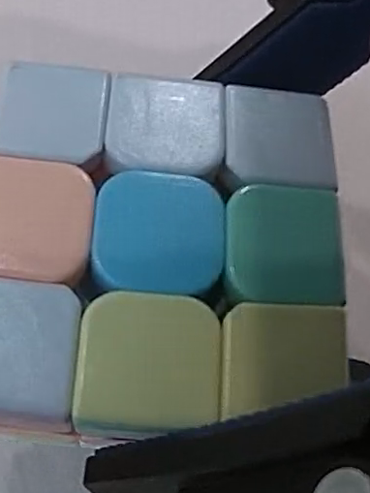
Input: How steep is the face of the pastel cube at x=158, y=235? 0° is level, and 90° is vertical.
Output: 5 deg
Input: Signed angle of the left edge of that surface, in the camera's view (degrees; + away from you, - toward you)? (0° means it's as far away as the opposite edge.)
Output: -5
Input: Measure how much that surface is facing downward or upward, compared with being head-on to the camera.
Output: upward by 21 deg
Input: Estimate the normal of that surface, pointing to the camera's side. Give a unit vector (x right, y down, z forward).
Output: x=0.11, y=-0.34, z=-0.93
